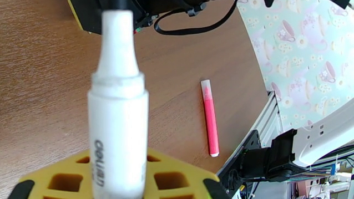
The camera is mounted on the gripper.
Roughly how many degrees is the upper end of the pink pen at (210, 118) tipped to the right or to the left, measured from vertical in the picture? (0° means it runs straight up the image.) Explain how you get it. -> Ends: upper (204, 80); lower (214, 157)
Result: 7° left
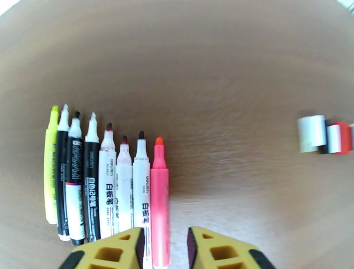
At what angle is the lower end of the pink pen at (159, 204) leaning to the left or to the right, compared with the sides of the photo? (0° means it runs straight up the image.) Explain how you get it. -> Ends: lower (160, 268); upper (159, 136)
Result: 1° right
